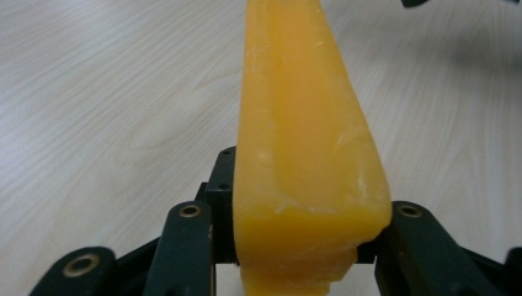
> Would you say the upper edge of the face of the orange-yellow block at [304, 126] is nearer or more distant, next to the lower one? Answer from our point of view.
more distant
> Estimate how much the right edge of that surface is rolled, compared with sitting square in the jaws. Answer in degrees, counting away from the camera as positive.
1
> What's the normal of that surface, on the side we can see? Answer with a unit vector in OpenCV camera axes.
[0.03, -0.58, -0.81]
